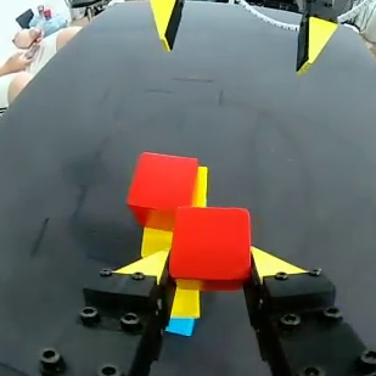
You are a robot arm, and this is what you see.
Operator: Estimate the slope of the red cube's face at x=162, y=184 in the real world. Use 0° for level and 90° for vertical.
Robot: 3°
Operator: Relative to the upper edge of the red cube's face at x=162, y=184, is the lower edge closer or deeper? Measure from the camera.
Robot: closer
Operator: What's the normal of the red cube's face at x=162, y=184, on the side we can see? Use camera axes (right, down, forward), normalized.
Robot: [0.02, -0.48, -0.88]
